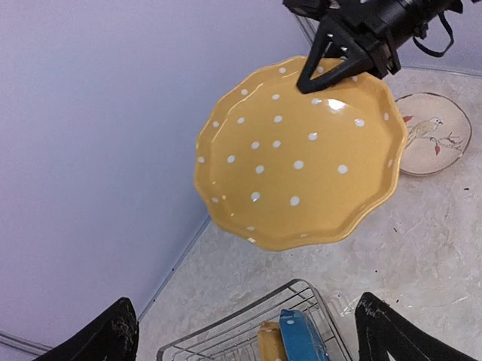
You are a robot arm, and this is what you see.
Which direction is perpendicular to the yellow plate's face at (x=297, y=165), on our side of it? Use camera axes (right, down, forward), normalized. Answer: [-0.42, -0.38, -0.83]
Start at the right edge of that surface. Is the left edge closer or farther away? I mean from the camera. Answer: farther away
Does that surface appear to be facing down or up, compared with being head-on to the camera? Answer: up
